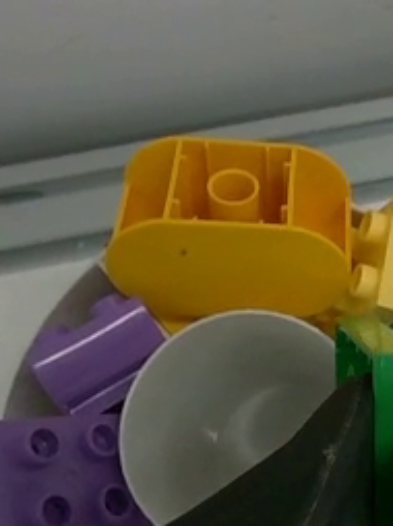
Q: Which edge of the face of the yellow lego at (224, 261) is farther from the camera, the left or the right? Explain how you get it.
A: Normal (right, down, forward): (-0.24, 0.74, -0.63)
Result: Left
